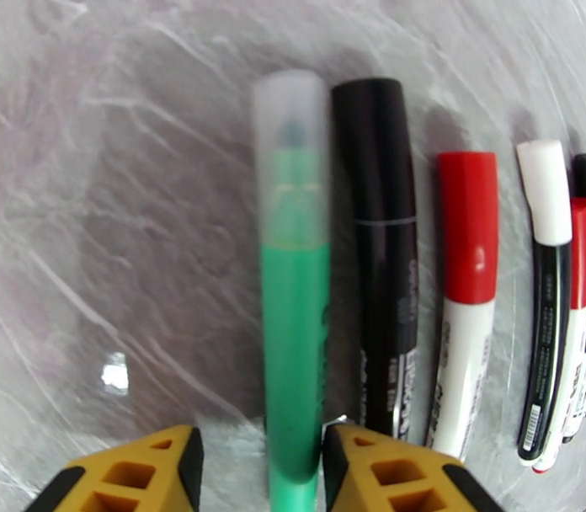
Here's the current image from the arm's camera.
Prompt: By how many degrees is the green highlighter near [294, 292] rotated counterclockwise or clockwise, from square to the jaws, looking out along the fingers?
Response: counterclockwise by 2 degrees

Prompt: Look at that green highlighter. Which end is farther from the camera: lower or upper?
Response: the lower end

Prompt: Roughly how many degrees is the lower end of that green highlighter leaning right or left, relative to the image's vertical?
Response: 0 degrees

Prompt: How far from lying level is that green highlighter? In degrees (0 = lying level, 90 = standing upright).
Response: 4 degrees

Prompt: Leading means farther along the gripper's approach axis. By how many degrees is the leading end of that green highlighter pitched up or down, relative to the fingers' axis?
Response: up by 73 degrees

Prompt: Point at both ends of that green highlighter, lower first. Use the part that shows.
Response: [291, 511] and [288, 70]

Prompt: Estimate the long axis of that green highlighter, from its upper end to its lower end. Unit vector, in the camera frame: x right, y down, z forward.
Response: (0.01, 0.99, 0.15)

